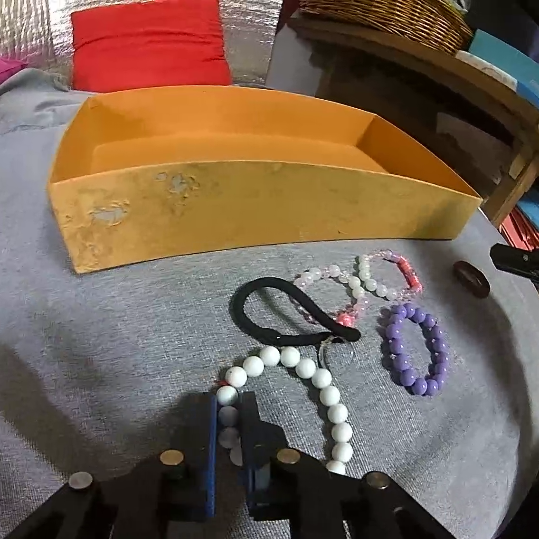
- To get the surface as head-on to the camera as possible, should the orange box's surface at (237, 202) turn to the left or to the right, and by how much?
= Turn it 22° to the left.
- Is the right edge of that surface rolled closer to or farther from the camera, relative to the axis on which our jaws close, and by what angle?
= 16° farther from the camera.
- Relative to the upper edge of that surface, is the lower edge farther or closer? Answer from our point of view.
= Farther.
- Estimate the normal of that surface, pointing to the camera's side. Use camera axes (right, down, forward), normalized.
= x=0.36, y=0.73, z=-0.58
